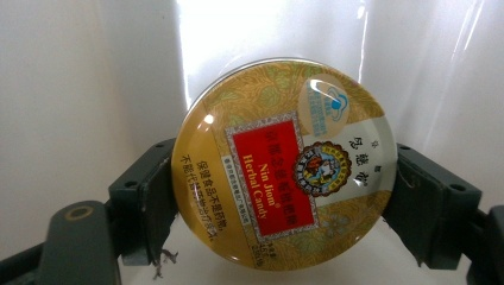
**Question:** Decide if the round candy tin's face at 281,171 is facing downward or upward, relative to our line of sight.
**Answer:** Down

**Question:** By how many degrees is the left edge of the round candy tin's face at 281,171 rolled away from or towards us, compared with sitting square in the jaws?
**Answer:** Towards by 1 deg

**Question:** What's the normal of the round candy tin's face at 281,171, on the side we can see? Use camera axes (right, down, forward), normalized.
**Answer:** (0.03, 0.26, -0.96)

